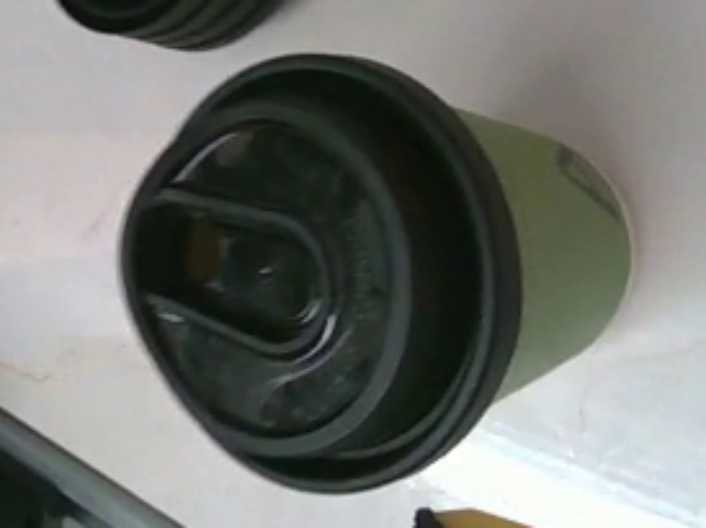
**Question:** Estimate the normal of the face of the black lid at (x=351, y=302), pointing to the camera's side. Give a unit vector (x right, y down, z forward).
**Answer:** x=-0.55, y=0.04, z=-0.83

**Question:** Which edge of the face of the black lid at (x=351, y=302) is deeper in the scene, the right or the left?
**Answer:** Left.

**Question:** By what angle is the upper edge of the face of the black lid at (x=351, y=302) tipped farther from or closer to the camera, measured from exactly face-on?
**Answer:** Closer by 5 deg.

